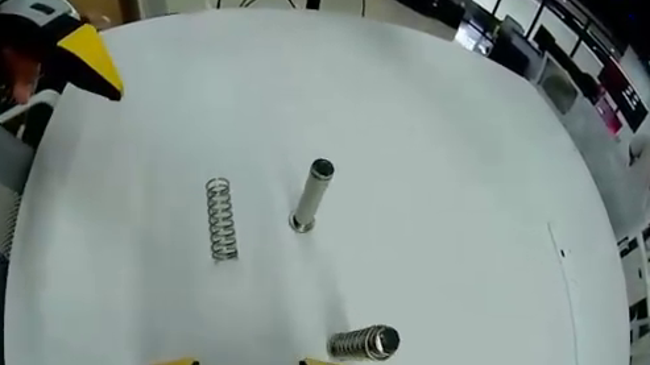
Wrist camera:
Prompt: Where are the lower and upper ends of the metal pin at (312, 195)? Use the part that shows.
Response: (297, 231) and (326, 159)

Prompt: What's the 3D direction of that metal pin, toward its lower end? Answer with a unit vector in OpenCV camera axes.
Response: x=-0.26, y=0.58, z=0.78

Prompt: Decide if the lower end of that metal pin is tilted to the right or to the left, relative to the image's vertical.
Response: left

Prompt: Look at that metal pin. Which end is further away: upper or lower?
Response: lower

